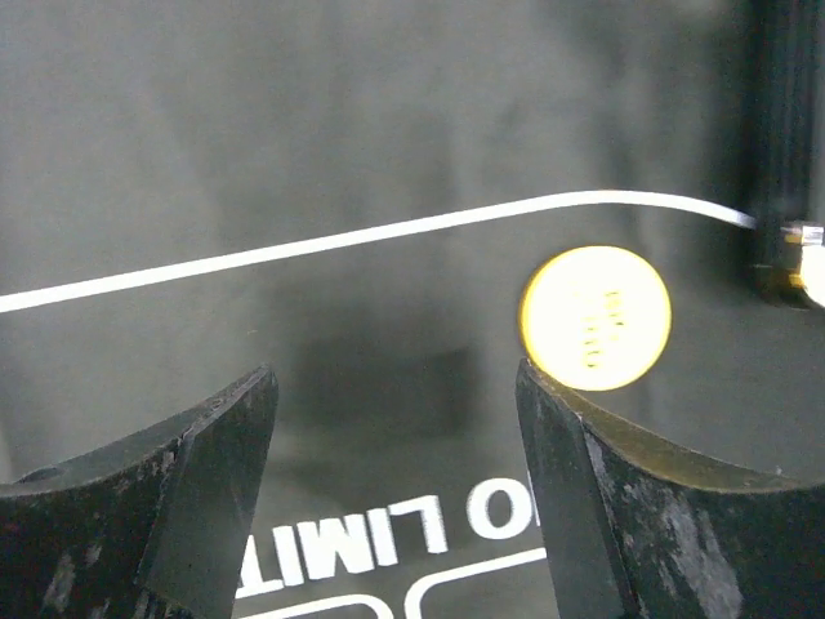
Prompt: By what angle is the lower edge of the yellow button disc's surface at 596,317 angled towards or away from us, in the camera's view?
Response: away by 4°

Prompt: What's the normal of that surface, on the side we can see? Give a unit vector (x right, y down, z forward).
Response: (0.07, 0.05, -1.00)

